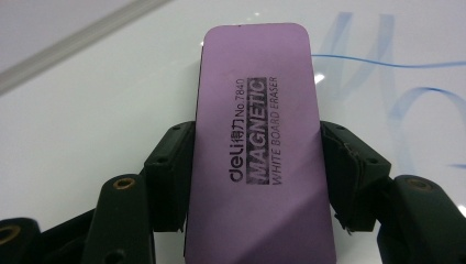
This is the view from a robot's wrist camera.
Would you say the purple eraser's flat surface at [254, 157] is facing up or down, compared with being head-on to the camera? Up.
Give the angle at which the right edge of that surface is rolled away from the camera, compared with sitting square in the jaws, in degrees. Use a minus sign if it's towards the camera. -3
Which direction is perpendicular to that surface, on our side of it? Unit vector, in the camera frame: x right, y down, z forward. x=-0.06, y=-0.33, z=-0.94
